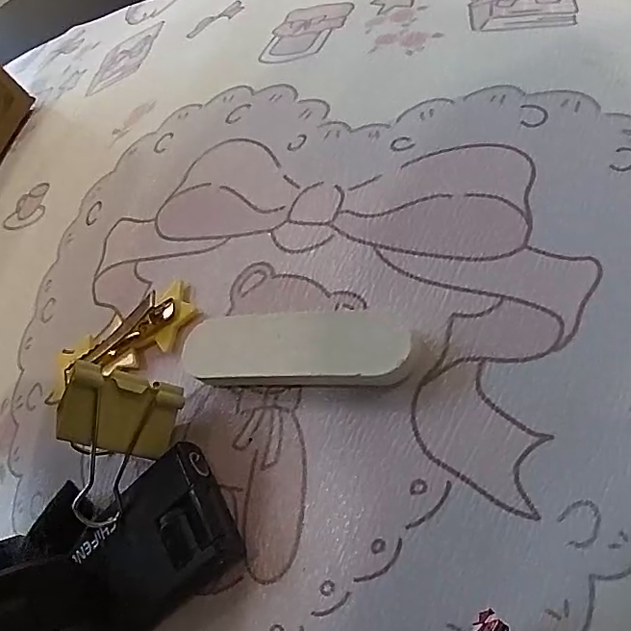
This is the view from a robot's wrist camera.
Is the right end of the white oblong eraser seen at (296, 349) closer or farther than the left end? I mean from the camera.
closer
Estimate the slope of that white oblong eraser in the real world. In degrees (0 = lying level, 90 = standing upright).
1 degree
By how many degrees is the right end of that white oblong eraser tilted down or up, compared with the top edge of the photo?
0 degrees
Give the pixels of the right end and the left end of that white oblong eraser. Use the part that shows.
(412, 351) and (182, 353)
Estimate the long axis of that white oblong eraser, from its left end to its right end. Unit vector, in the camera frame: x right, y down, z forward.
x=0.89, y=0.01, z=-0.46
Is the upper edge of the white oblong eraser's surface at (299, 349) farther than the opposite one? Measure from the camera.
yes
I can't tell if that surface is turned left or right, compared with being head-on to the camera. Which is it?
left
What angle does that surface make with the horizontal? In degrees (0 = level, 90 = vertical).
3 degrees
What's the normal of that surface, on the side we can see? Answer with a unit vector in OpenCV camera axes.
x=-0.41, y=-0.47, z=-0.79
